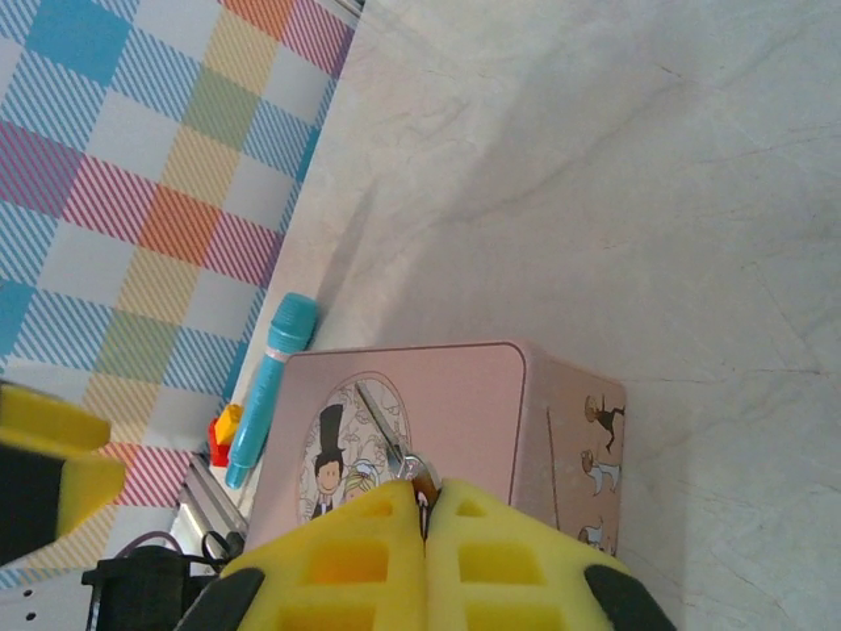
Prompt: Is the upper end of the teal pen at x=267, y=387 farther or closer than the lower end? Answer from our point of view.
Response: Closer

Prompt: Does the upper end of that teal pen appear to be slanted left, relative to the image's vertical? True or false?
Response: False

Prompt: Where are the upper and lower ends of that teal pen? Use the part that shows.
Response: x=301, y=295 and x=230, y=488

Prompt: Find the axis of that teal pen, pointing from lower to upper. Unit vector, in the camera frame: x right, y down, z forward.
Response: [0.37, -0.92, -0.14]

